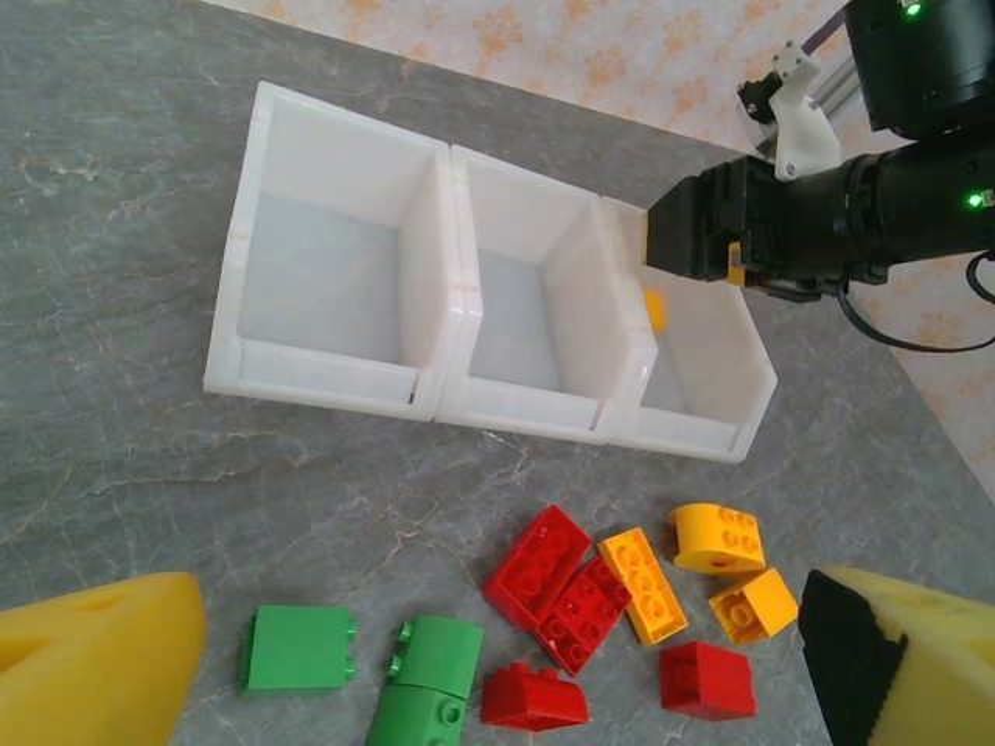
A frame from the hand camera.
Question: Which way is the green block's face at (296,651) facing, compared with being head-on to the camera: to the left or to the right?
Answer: right

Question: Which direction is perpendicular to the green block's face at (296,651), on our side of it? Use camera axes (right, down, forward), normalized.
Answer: x=0.43, y=-0.50, z=-0.75

